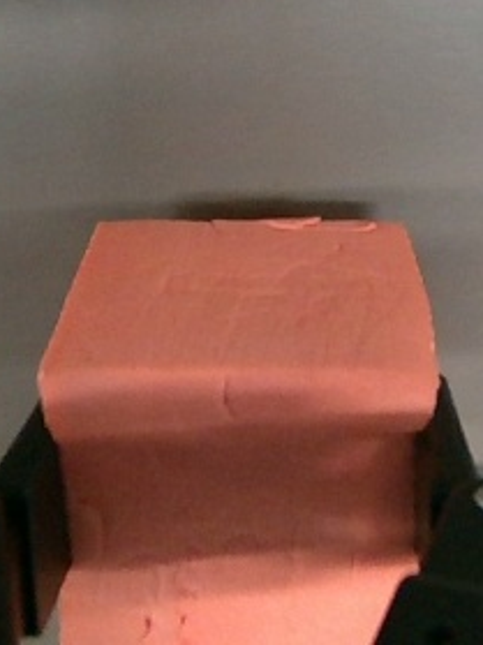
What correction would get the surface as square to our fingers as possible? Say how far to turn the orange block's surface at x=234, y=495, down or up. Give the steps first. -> Normal (right, down, forward): x=-0.03, y=0.45, z=-0.89
Fingers: x=0.06, y=-0.36, z=0.93
Result: Turn it 6 degrees up.
